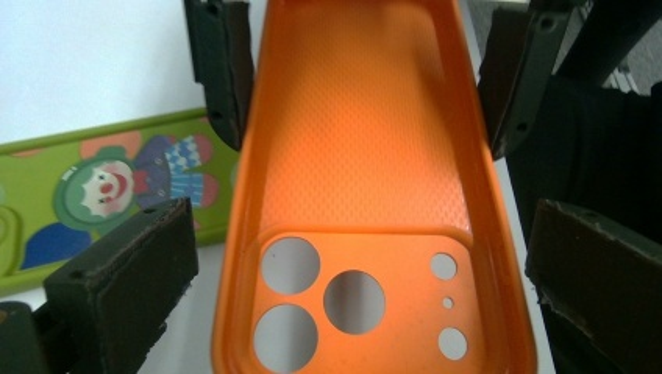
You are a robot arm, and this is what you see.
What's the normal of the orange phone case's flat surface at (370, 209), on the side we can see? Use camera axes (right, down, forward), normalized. (0.02, -0.43, -0.90)
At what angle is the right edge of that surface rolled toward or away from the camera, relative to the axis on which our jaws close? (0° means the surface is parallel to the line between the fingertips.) Away by 1 degree
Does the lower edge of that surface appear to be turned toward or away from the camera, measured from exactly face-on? Toward
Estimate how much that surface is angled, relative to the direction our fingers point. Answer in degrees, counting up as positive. 44
